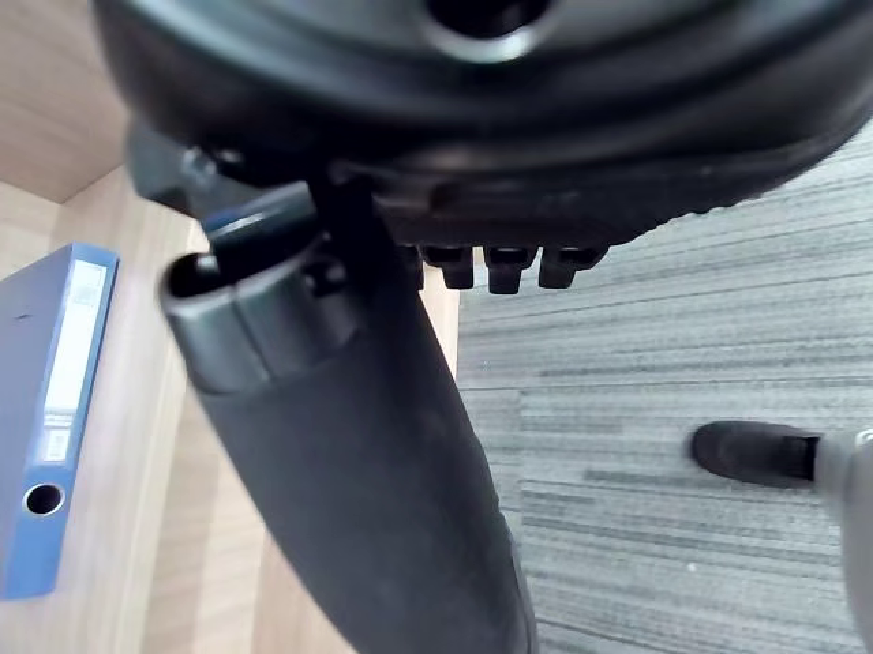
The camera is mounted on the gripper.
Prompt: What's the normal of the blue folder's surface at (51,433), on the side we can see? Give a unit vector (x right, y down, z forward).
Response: [0.81, -0.08, -0.59]

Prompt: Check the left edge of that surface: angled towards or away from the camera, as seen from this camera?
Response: Towards the camera

